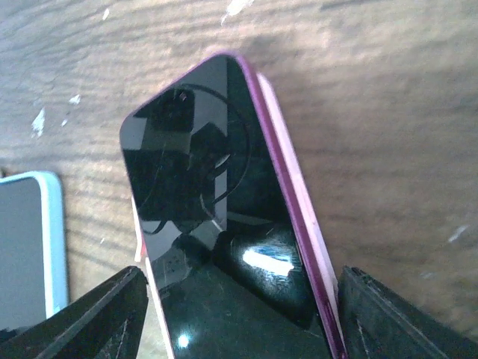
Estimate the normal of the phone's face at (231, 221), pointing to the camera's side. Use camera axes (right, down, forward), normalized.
[-0.51, 0.02, -0.86]
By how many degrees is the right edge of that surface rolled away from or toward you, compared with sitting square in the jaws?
Toward by 30 degrees
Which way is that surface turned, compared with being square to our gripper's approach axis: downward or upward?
Up
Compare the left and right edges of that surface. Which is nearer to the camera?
Right
